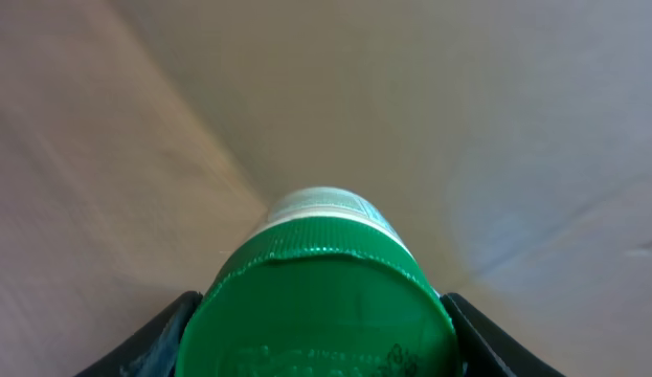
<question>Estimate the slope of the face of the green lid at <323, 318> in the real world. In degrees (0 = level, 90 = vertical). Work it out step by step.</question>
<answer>Normal (right, down, forward): [0.08, 0.05, -1.00]
Up: [0.63, -0.64, -0.44]
Result: 63 deg</answer>
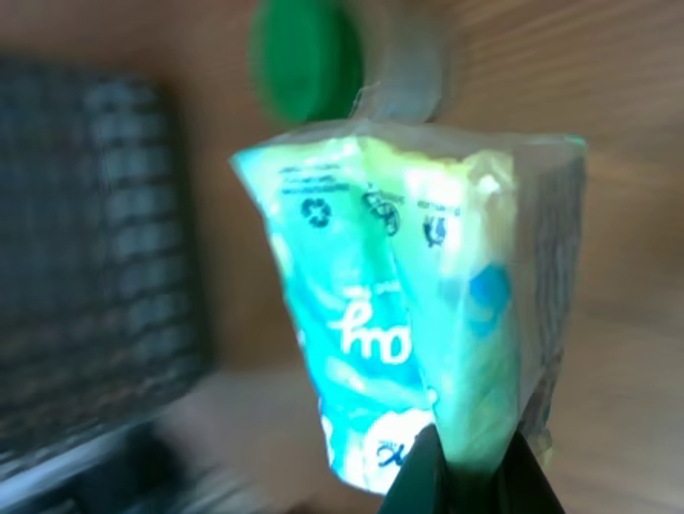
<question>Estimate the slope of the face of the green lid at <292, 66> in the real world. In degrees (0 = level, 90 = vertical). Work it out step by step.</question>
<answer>Normal (right, down, forward): [-0.80, 0.19, -0.57]
Up: [-0.81, 0.17, -0.56]
Result: 1 deg</answer>
